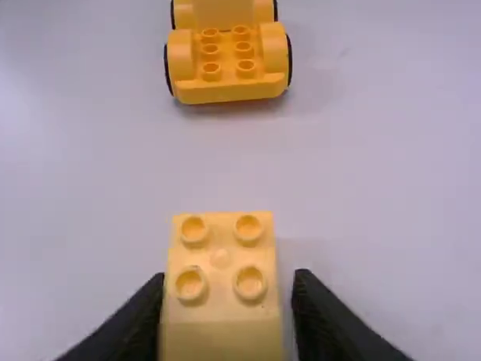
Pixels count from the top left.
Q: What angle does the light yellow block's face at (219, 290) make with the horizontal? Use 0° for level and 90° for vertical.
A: 5 degrees
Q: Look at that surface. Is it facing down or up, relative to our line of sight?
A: up
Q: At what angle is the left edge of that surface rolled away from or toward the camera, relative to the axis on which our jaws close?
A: toward by 2 degrees
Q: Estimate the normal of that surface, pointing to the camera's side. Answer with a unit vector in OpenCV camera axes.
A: (0.04, -0.58, -0.82)
